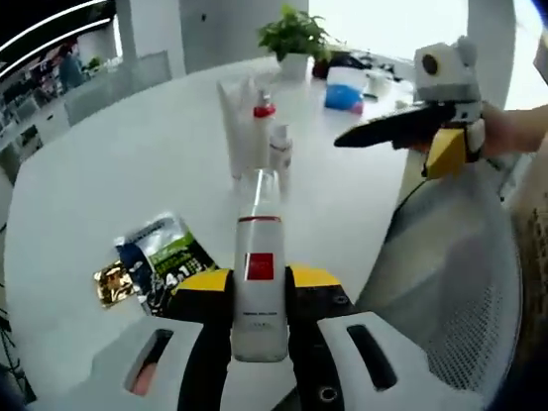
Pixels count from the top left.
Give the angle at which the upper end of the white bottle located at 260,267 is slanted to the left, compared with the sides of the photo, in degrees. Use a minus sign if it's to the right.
-1
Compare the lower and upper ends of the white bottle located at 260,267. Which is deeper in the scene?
Upper
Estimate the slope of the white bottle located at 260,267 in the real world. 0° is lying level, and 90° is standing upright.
11 degrees
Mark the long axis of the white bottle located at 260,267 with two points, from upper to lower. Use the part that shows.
262,169 and 257,361
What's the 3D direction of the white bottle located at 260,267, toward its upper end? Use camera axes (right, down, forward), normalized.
[-0.02, -0.87, 0.50]
